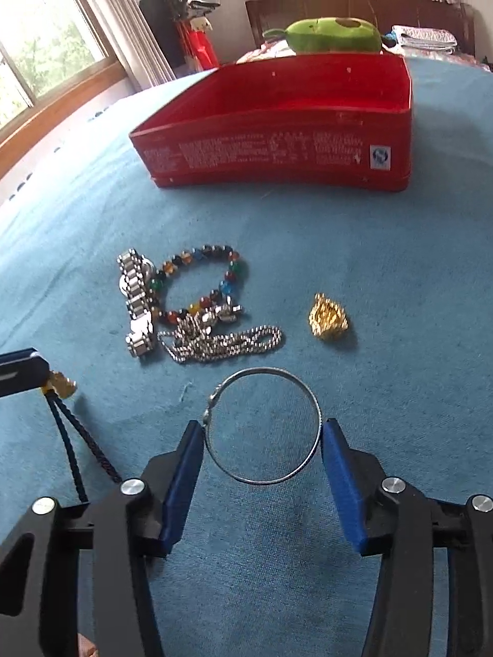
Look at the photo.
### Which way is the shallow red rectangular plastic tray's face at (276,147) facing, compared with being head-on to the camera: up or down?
down

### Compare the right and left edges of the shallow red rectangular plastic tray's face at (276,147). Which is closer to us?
right

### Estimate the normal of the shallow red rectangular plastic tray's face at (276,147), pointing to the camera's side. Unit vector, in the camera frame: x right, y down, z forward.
[-0.35, 0.84, -0.41]

